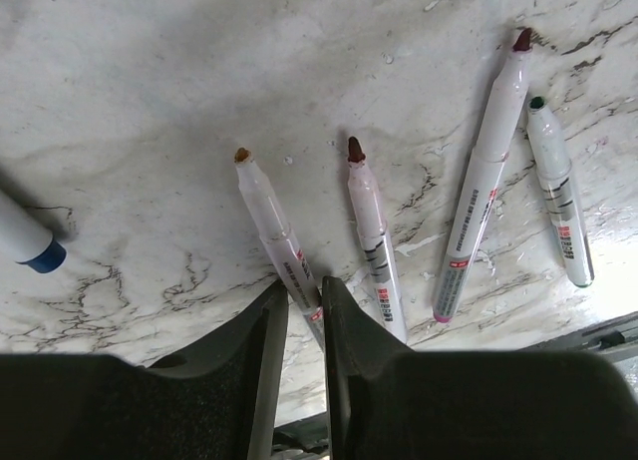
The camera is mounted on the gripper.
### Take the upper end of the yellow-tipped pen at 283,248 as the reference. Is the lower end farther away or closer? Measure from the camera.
farther away

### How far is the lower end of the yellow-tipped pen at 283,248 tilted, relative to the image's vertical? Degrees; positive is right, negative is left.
25

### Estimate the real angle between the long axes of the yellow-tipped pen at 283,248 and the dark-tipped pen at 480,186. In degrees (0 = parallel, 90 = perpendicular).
8 degrees

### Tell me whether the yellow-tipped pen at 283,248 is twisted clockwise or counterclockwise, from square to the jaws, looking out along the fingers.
counterclockwise

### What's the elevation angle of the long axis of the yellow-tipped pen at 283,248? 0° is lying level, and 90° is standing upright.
4 degrees

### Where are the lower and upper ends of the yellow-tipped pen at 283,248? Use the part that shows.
329,347 and 236,149

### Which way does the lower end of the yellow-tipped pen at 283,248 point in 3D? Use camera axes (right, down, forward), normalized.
(0.22, 0.64, 0.73)

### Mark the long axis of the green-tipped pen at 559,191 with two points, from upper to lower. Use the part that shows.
534,97 and 583,287

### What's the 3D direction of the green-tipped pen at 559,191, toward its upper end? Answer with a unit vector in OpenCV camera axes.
(-0.57, -0.46, -0.68)

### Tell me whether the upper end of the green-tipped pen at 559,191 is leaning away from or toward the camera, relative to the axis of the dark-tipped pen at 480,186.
toward the camera

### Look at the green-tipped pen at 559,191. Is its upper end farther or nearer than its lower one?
nearer

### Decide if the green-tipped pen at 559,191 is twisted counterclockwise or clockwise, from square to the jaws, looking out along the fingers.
counterclockwise

